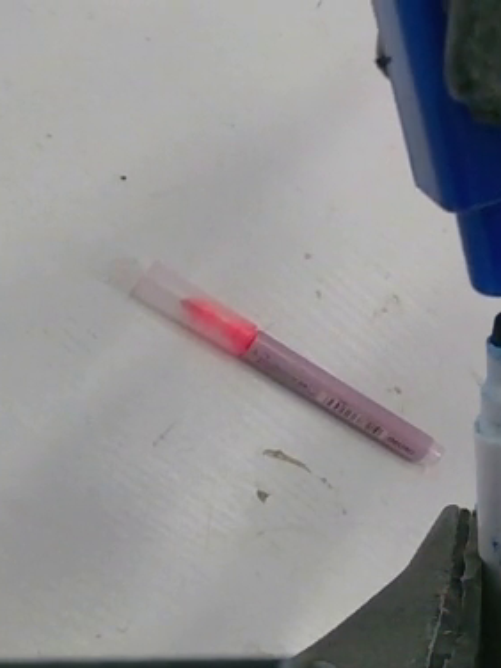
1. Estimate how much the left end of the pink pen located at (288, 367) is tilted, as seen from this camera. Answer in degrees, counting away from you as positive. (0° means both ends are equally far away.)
-6
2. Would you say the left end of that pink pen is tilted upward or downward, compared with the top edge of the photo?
upward
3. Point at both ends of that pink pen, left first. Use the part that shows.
(118, 263) and (438, 460)
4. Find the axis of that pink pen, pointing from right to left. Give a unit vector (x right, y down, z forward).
(-0.84, -0.54, -0.04)
